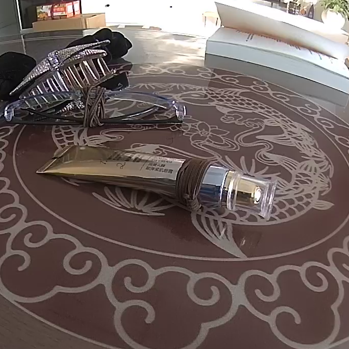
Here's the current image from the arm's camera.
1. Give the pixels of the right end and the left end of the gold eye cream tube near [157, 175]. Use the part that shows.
[272, 203] and [39, 155]
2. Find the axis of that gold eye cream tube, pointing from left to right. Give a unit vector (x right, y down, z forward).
x=0.90, y=0.19, z=-0.40
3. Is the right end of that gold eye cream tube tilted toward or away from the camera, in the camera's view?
toward
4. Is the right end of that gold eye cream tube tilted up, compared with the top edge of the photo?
no
